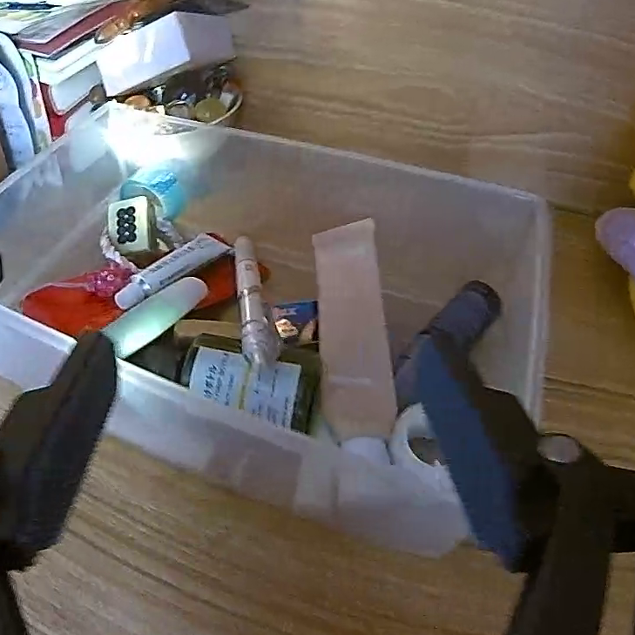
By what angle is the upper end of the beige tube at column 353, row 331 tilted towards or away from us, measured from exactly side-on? away from us by 33°
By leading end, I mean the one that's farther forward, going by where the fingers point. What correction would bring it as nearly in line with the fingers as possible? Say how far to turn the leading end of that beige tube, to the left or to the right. turn it to the left by 1°
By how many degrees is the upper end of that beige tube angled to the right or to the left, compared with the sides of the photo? to the left by 5°
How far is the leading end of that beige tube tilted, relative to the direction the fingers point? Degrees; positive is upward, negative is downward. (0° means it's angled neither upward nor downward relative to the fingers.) 30
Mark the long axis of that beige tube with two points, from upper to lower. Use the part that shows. column 342, row 221 and column 362, row 441
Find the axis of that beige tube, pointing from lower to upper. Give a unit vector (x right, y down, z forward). [-0.05, -0.83, 0.55]
